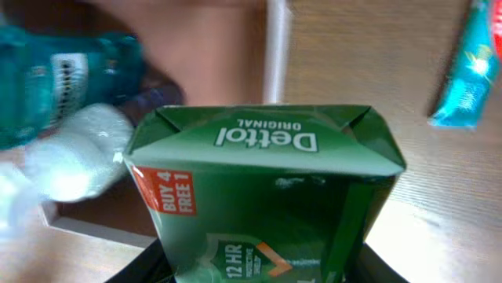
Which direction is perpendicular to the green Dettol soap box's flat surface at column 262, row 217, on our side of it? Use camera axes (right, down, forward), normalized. (-0.08, 0.56, -0.82)
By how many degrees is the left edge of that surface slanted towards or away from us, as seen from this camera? 4° away from us
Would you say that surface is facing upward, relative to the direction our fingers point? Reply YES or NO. NO
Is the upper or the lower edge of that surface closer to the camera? The upper edge
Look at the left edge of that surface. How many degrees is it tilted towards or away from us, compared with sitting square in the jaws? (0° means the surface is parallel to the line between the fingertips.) 4° away from us
